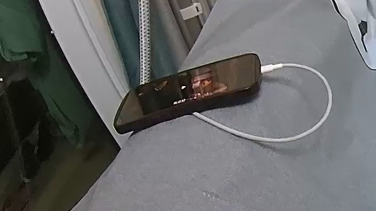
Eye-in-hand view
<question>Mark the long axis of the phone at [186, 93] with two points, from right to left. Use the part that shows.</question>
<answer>[262, 71] and [112, 120]</answer>
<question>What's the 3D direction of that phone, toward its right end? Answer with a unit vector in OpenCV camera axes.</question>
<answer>[0.93, -0.26, -0.26]</answer>
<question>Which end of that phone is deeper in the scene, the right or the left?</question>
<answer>left</answer>
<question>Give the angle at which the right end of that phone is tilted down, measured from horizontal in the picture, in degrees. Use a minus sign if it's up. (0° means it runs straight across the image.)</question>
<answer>-18</answer>
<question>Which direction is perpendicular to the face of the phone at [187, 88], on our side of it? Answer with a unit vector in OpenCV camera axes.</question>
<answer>[-0.36, -0.78, -0.51]</answer>
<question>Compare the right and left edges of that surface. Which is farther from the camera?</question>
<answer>left</answer>
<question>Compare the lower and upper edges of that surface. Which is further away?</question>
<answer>upper</answer>
